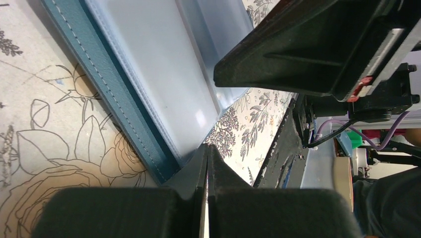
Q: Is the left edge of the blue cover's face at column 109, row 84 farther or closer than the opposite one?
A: closer
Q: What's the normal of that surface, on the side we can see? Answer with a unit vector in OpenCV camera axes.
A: [0.74, 0.04, -0.67]
